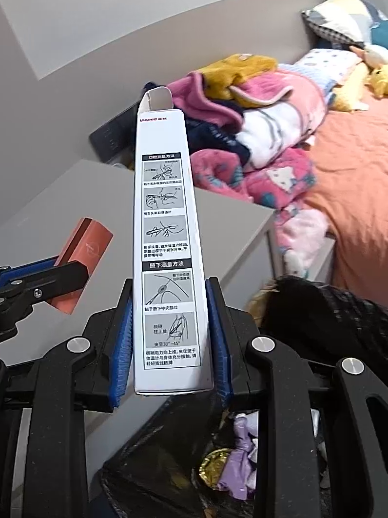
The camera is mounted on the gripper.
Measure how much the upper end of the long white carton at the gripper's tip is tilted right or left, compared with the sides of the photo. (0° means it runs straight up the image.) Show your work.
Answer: Ends: upper (160, 87); lower (175, 394)
Result: left by 3 deg
